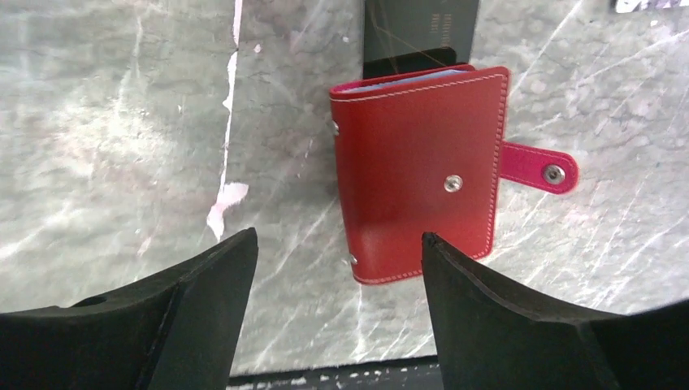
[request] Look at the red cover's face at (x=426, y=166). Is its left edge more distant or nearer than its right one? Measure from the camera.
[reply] nearer
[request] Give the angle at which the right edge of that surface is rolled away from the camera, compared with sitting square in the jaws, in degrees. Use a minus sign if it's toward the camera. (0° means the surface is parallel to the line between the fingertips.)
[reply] 14
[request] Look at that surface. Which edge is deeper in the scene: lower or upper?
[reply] lower
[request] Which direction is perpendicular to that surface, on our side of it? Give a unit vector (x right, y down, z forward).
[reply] [0.21, 0.46, -0.86]
